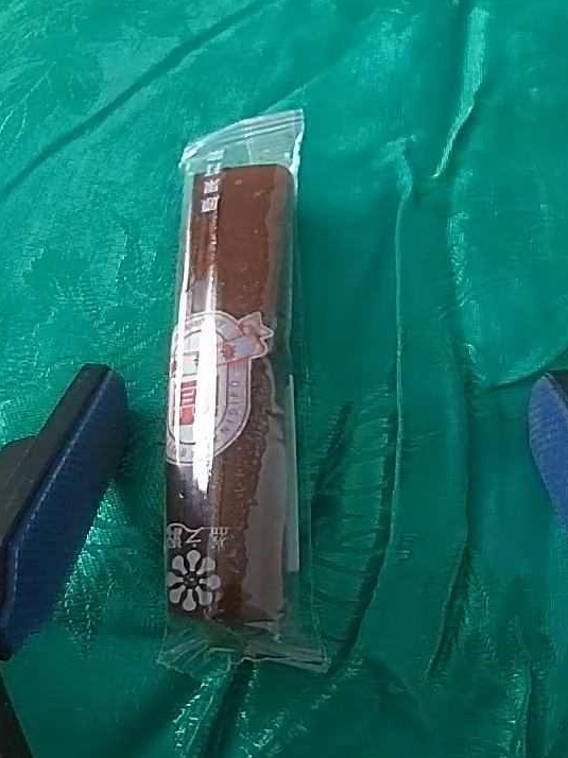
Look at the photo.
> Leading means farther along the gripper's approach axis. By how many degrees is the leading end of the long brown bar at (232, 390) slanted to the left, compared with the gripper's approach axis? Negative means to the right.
4
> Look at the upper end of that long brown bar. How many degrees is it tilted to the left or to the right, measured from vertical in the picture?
Right by 1°
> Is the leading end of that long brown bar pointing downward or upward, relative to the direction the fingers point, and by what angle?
Up by 37°
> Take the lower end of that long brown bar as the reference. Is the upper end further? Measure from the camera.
Yes
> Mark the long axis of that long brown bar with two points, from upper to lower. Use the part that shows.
(241, 107) and (235, 669)
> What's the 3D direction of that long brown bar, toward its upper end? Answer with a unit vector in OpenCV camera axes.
[-0.02, -0.92, 0.40]
